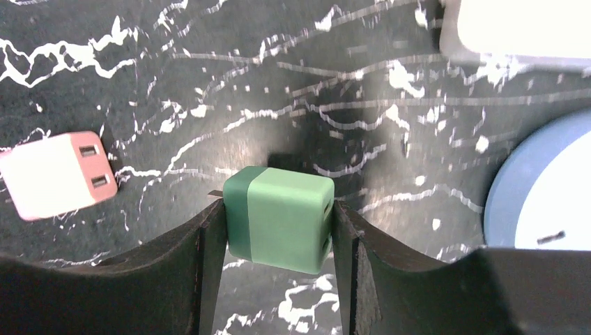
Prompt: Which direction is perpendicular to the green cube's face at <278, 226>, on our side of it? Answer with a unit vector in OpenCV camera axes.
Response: [-0.28, 0.30, -0.91]

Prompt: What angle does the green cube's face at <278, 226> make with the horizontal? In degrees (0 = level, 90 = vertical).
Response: 12 degrees

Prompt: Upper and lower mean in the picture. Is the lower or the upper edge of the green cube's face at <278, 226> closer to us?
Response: the upper edge

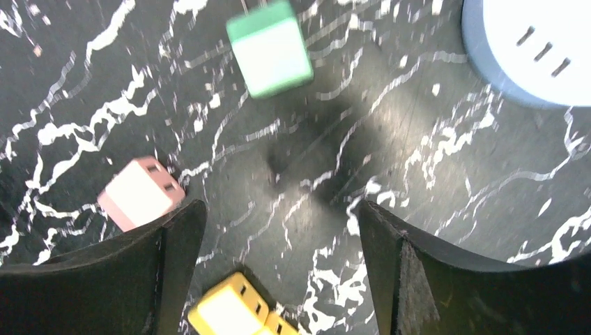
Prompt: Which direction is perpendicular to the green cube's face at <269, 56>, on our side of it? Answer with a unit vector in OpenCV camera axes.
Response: [-0.15, 0.31, -0.94]

